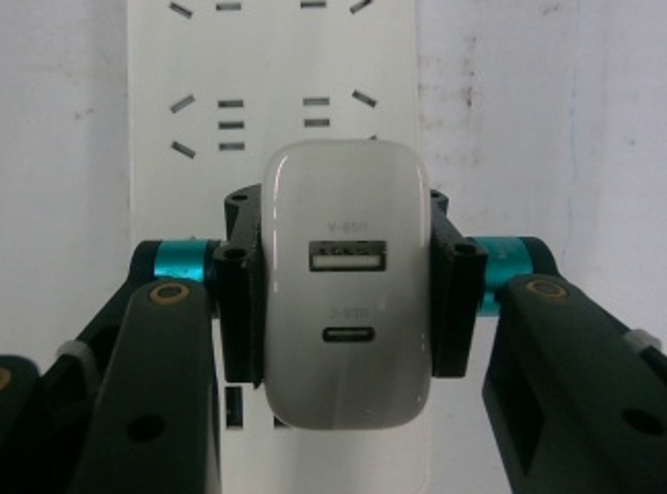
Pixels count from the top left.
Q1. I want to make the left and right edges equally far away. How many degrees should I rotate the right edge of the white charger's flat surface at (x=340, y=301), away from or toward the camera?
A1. Turn it 5° toward the camera

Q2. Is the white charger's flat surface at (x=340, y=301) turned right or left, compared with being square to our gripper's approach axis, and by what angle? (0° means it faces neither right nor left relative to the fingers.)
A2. 1° left

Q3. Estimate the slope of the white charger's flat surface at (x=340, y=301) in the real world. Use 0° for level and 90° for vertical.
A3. 2°

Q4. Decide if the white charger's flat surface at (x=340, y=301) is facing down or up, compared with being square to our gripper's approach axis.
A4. Up

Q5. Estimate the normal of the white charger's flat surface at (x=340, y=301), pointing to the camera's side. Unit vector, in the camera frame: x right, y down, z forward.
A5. (0.07, 0.03, -1.00)

